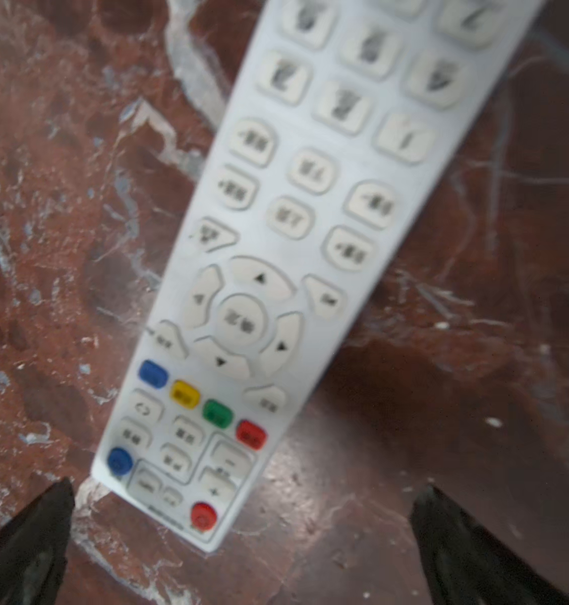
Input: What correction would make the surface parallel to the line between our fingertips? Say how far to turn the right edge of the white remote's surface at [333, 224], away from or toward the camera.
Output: turn it away from the camera by 13°
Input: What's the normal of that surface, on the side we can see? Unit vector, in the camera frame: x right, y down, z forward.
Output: x=-0.08, y=0.24, z=-0.97
